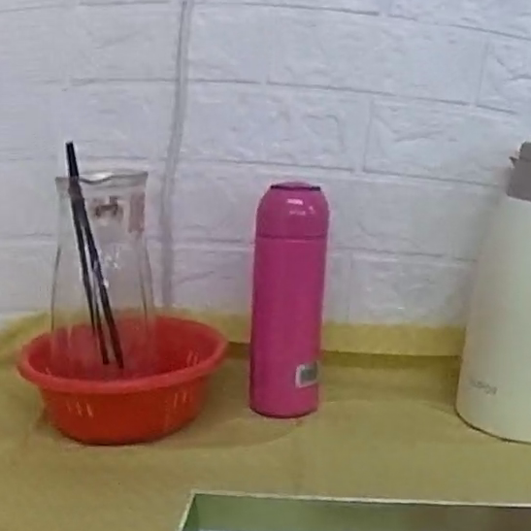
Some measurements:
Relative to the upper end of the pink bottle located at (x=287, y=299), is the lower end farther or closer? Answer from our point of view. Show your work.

Ends: lower (x=283, y=417); upper (x=296, y=181)
Axis, upper to lower (right, down, forward): (-0.04, 0.99, 0.16)
Result: farther

